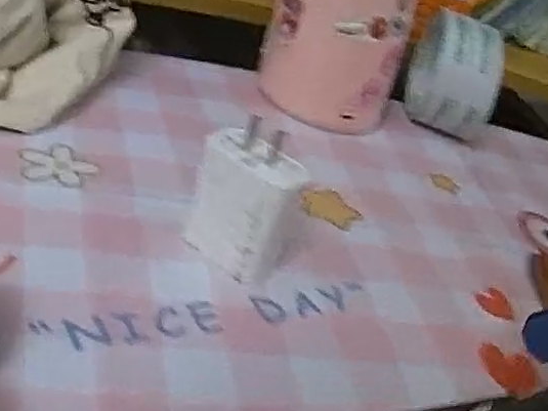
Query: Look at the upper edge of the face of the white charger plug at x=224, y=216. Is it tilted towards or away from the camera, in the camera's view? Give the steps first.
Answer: Normal (right, down, forward): (-0.54, 0.31, -0.78)
Result: Towards the camera.
